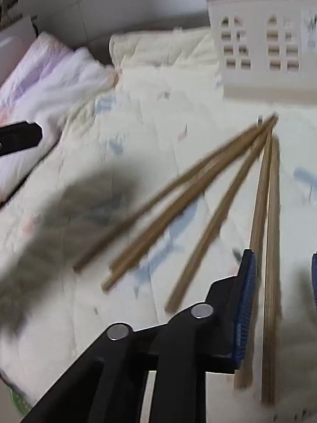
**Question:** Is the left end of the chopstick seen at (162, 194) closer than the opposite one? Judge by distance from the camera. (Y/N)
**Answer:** Y

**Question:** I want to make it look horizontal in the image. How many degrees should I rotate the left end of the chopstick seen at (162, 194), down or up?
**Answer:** turn it up by 38 degrees

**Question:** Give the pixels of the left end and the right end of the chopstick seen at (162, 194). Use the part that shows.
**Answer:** (73, 269) and (258, 124)

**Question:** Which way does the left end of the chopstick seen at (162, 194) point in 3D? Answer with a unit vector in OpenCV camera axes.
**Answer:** (-0.78, 0.61, -0.14)

